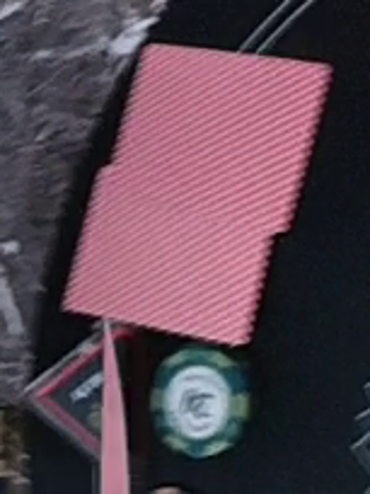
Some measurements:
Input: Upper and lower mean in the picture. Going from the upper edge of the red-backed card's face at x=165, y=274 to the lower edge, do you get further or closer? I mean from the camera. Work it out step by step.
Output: Normal (right, down, forward): x=-0.55, y=-0.26, z=-0.80
Result: Closer
